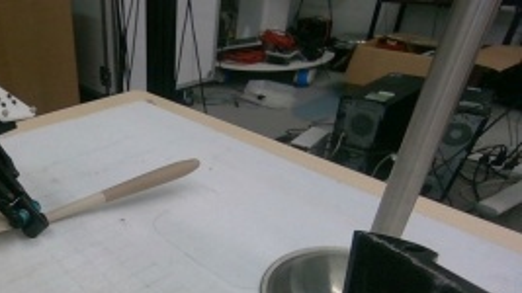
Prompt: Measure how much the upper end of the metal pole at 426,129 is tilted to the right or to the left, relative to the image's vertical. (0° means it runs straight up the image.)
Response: To the right by 22°.

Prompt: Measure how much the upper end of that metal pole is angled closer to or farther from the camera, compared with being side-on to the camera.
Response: Closer to the camera by 18°.

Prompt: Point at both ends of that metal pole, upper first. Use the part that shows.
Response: 479,0 and 385,234

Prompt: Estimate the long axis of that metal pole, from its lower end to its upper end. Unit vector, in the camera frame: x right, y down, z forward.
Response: (0.12, -0.92, -0.37)

